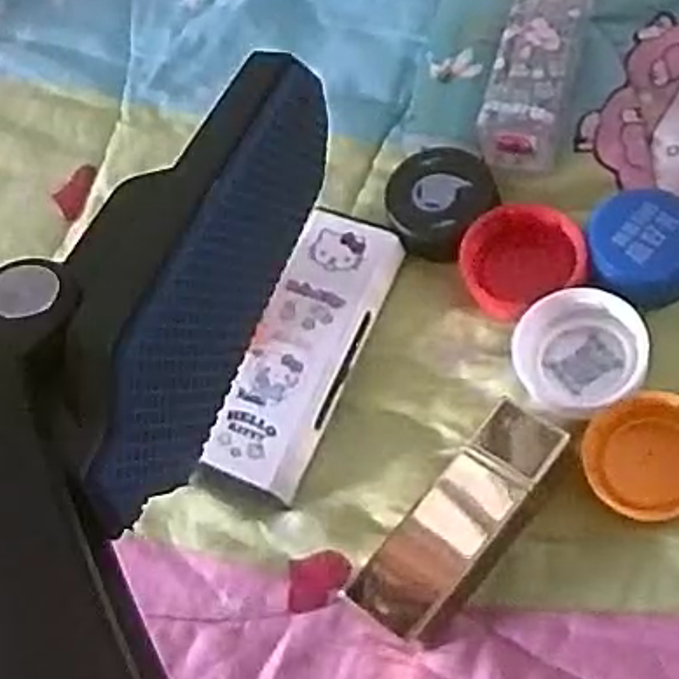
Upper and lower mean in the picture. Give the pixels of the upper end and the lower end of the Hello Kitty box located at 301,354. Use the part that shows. 363,217 and 242,490
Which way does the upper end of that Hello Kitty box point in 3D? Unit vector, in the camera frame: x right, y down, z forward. x=0.39, y=-0.88, z=0.29
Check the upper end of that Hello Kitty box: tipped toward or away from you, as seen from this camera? away
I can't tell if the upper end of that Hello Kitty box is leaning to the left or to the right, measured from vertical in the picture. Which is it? right
